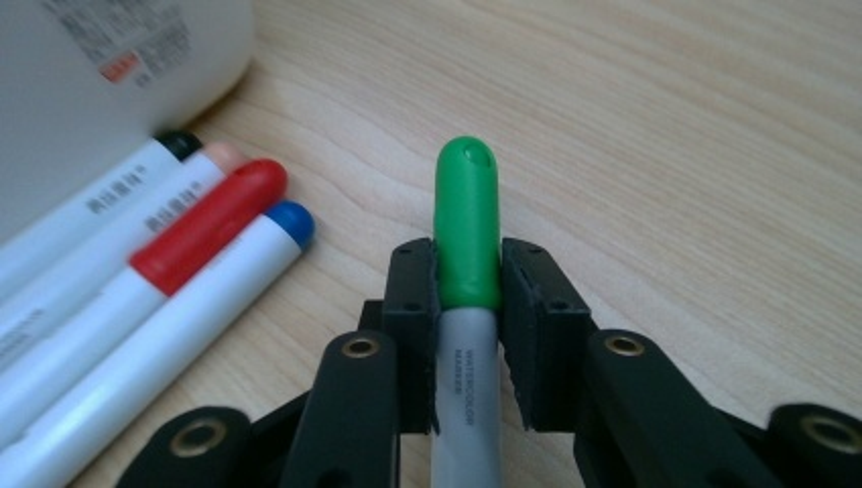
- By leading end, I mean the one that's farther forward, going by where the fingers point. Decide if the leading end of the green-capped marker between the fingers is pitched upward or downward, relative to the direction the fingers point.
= upward
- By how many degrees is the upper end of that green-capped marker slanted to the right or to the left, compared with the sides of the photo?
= 2° to the left
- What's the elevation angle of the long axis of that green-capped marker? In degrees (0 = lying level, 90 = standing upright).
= 1°
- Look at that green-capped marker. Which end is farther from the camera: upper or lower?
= the upper end
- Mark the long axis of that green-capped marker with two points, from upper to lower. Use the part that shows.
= (x=465, y=136) and (x=470, y=310)
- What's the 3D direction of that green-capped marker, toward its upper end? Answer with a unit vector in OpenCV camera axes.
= [0.01, -0.89, 0.45]
